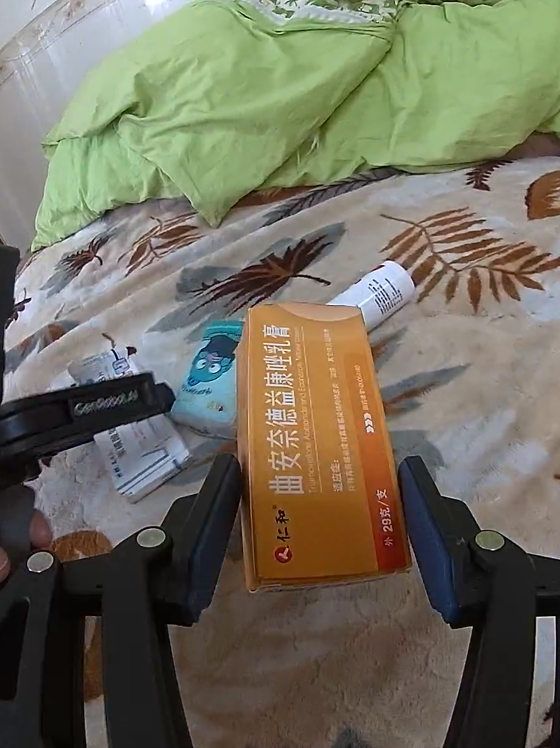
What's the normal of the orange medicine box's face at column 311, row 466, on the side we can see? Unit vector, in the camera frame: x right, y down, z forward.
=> x=0.07, y=-0.59, z=-0.81
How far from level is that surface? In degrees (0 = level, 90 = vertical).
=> 23°
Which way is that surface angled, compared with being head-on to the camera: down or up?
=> up
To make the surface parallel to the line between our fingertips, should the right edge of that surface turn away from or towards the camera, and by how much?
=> turn it towards the camera by 8°
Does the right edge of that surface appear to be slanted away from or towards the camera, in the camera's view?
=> away from the camera
